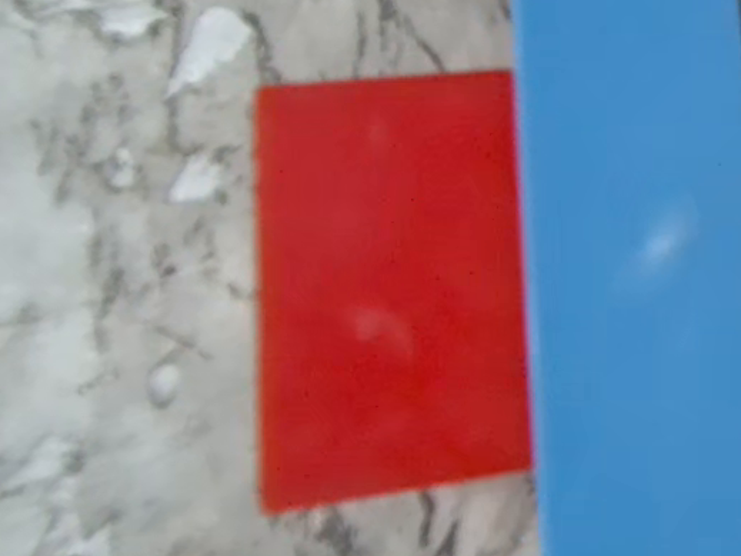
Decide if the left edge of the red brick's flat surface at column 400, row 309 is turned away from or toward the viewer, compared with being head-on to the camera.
away from the viewer
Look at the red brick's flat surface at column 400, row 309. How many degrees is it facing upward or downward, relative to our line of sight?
1° upward
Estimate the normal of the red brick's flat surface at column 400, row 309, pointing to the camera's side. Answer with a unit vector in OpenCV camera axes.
x=-0.37, y=-0.05, z=-0.93
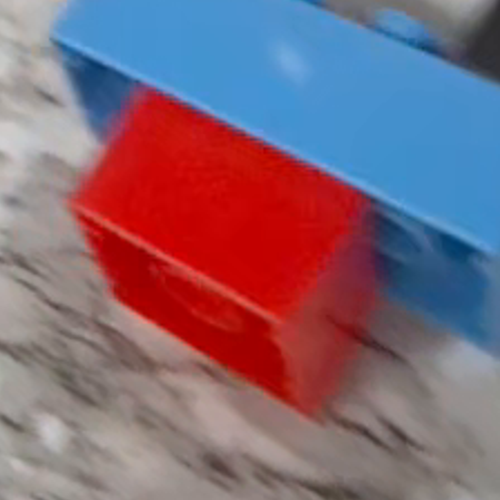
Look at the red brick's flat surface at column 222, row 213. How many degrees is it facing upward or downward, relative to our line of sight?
24° upward
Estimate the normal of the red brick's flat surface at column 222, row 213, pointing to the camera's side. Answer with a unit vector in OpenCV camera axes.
x=-0.10, y=-0.38, z=-0.92
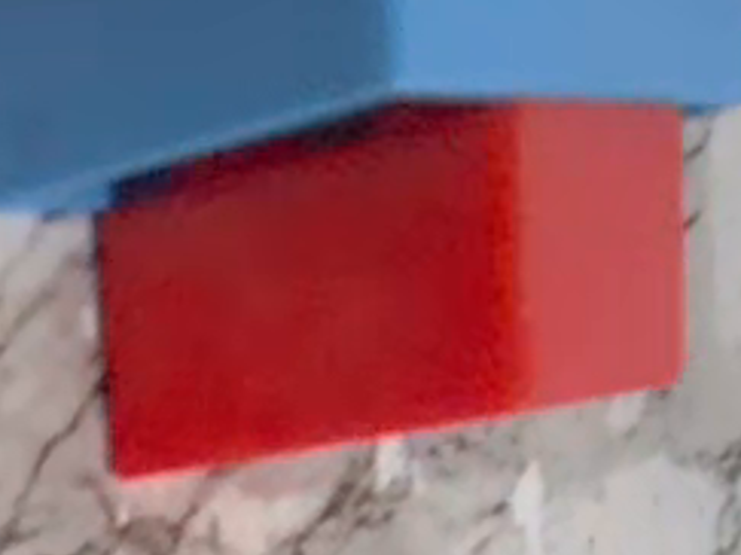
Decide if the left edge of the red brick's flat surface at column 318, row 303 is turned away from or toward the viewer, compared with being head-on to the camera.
away from the viewer
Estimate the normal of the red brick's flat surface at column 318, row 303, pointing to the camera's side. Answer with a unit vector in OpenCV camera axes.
x=-0.41, y=0.10, z=-0.91
